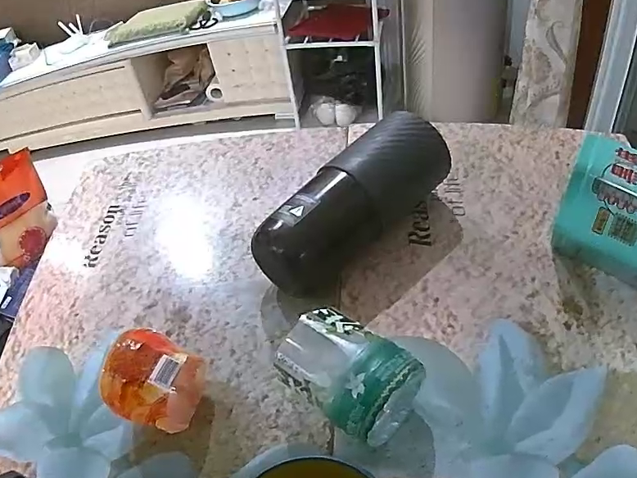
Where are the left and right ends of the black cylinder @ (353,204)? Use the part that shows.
(269,280) and (439,131)
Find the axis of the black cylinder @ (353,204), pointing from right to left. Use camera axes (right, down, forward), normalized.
[-0.69, 0.63, -0.35]
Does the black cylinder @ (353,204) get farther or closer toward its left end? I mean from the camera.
Closer.
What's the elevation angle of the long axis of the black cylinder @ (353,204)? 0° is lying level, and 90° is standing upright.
5 deg.
